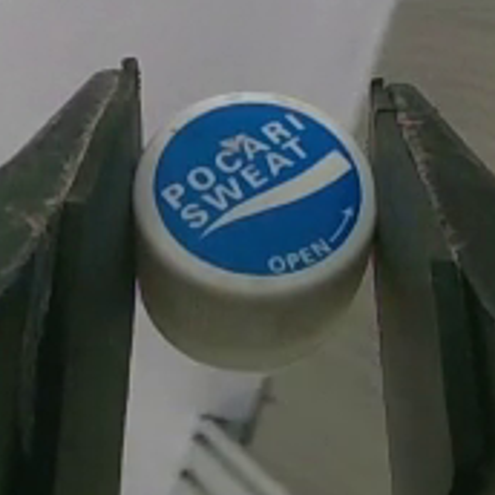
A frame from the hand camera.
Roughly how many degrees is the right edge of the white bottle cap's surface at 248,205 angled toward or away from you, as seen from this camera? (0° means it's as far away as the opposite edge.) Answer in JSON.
{"direction": "away", "degrees": 6}

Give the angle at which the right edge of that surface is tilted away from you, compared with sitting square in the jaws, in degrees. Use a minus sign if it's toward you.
6

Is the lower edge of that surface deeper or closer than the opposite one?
Closer.

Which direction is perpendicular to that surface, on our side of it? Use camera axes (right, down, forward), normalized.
(0.08, -0.55, -0.83)

